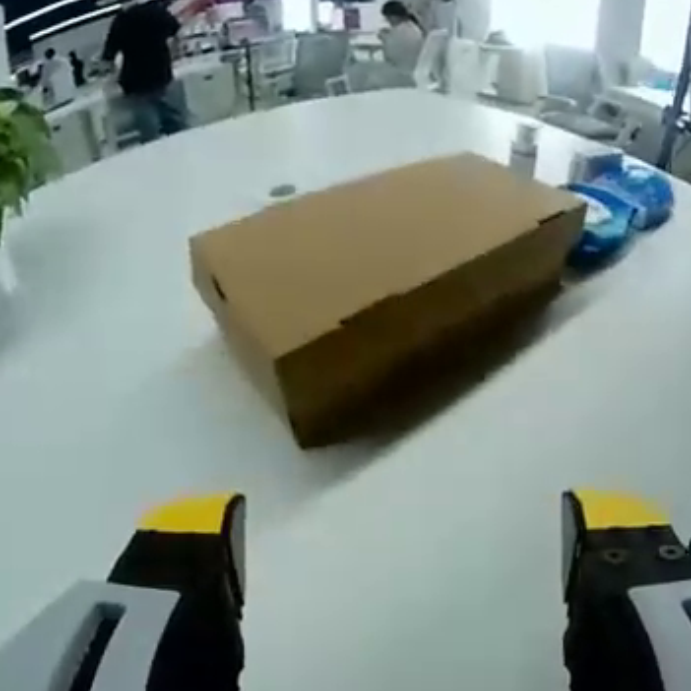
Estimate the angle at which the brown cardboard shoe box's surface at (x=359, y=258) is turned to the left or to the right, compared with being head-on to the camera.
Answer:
left by 5 degrees
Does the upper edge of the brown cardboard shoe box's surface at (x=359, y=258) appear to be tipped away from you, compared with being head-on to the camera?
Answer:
yes
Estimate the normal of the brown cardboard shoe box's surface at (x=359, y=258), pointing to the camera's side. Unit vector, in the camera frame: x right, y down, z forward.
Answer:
x=-0.08, y=-0.70, z=-0.71
